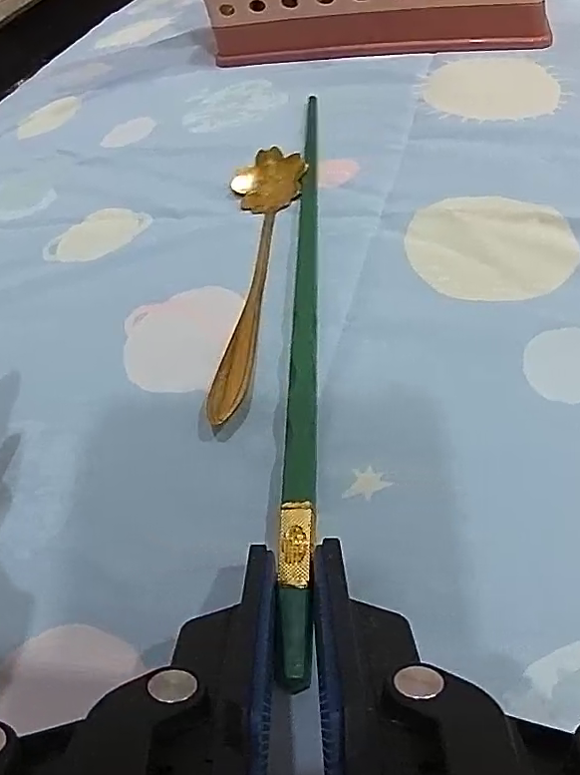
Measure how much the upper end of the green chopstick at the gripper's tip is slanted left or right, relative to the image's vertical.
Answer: 2 deg right.
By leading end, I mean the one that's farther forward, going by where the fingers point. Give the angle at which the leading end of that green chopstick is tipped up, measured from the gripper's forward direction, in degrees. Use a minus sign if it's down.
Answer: 38
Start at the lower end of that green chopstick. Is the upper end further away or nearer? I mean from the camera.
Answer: Further away.
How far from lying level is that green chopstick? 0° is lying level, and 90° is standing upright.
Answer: 2 deg.
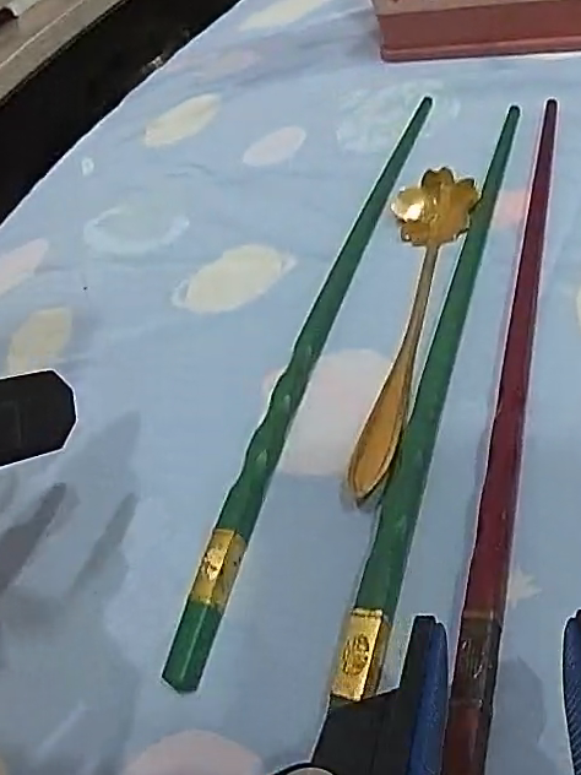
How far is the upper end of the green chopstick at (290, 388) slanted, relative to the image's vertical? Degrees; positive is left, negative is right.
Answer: -23
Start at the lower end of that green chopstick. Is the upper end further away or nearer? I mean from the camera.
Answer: Further away.
